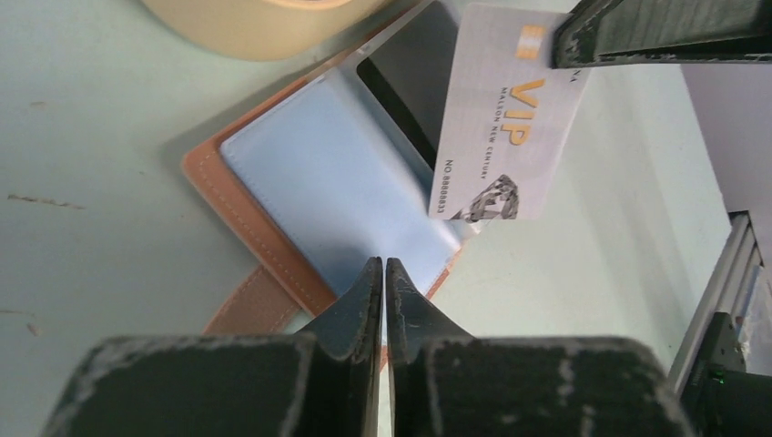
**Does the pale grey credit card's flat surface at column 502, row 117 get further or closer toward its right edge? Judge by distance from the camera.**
Further

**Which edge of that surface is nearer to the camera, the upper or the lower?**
The upper edge

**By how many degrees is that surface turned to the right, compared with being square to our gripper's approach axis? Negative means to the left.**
7

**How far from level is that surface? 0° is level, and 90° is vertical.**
50°

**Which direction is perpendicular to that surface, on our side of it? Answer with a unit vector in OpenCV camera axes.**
[0.12, 0.55, -0.83]

